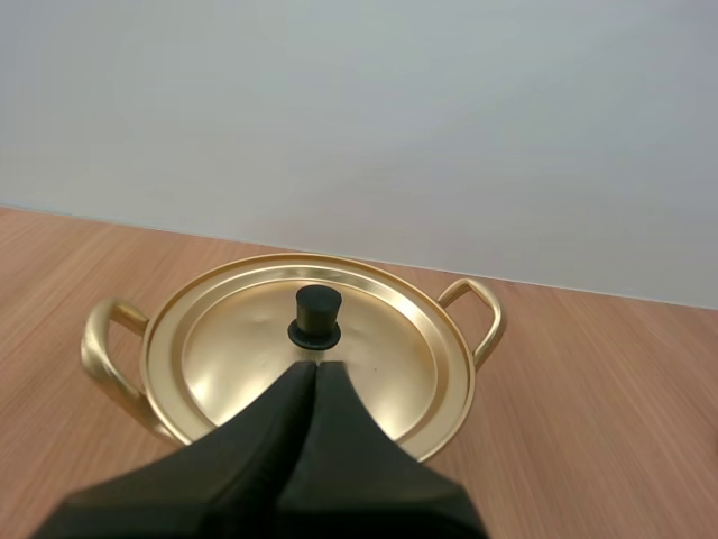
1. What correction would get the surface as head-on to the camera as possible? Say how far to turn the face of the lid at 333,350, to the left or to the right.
Turn it 4° left
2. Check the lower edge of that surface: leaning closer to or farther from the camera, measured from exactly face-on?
Closer
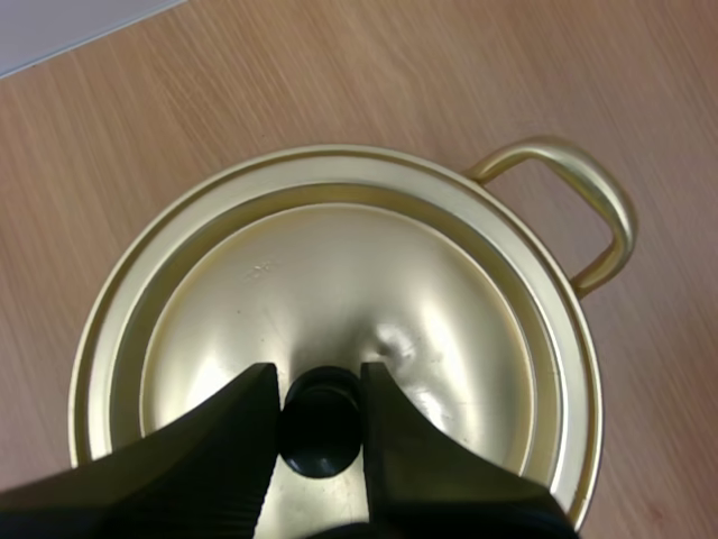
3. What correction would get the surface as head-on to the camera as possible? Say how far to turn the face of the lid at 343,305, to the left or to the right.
Turn it 6° right
